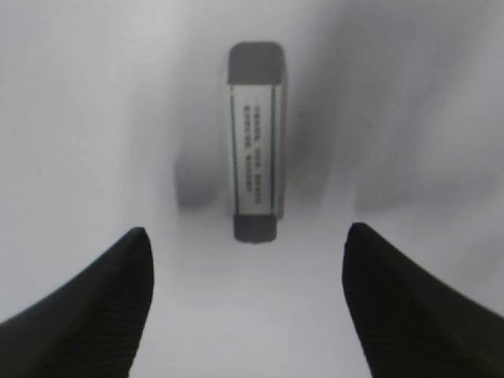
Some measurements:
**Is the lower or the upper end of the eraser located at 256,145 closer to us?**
the upper end

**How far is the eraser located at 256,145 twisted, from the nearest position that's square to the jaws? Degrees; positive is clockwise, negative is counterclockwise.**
0

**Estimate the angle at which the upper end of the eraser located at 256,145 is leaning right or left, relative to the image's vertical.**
0 degrees

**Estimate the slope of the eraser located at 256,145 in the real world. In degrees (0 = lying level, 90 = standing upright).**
3 degrees

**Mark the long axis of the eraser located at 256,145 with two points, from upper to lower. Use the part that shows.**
257,42 and 255,242

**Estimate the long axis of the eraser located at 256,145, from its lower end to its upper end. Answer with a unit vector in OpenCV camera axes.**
x=0.00, y=-0.86, z=-0.51

